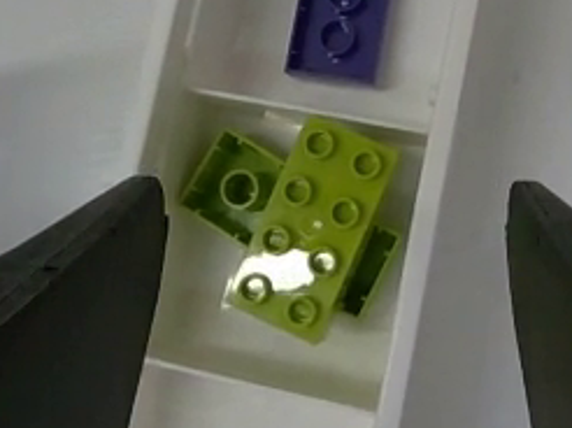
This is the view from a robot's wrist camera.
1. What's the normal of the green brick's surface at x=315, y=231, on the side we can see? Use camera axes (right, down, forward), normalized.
x=-0.20, y=-0.04, z=-0.98
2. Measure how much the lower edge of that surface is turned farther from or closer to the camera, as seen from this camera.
Closer by 1 deg.
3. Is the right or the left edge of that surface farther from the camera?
Left.
